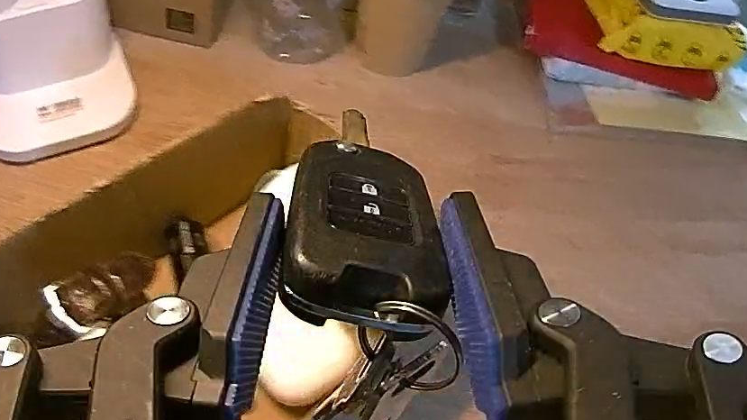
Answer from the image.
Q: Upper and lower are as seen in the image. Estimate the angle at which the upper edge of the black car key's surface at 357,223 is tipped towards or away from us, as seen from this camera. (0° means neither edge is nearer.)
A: 45 deg away.
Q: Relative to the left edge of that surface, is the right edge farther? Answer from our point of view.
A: Yes.
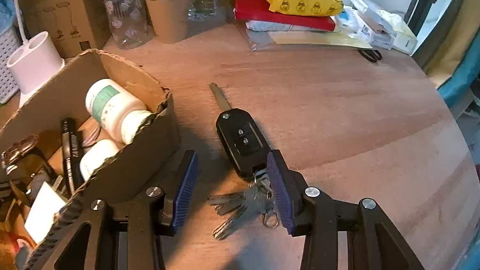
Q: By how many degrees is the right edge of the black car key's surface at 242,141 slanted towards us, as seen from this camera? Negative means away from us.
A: -7
